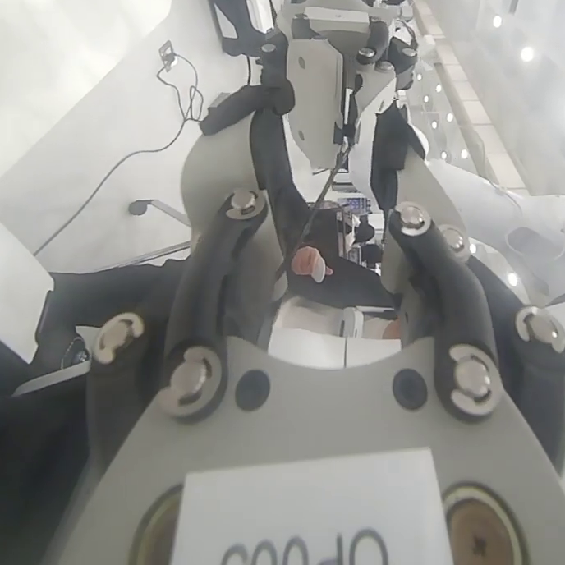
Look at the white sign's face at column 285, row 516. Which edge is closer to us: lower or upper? lower
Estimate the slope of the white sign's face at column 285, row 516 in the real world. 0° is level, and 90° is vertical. 90 deg
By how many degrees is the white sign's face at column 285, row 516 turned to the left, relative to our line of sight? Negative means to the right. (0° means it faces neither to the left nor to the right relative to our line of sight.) 7
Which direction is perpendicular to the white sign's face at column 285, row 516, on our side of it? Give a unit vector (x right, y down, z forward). x=-0.13, y=-0.58, z=-0.81
